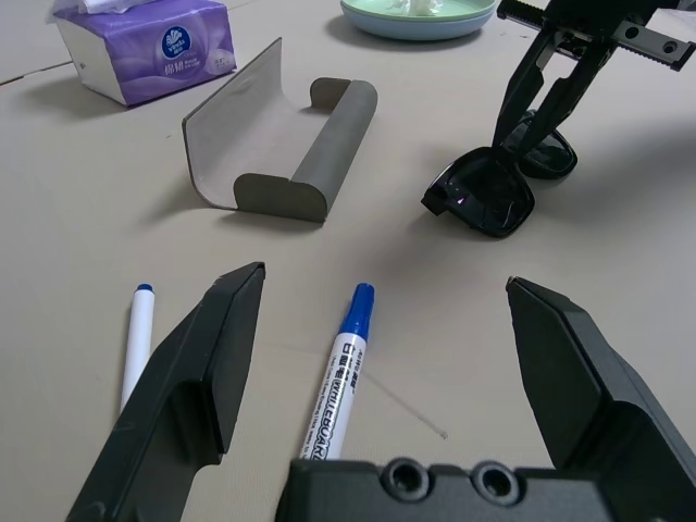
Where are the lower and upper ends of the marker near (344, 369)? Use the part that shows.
(318, 463) and (367, 284)
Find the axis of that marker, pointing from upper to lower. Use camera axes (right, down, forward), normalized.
x=-0.23, y=0.68, z=-0.70
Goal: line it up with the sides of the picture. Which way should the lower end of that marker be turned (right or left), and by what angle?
turn it right by 16°
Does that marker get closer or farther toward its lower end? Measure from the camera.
closer
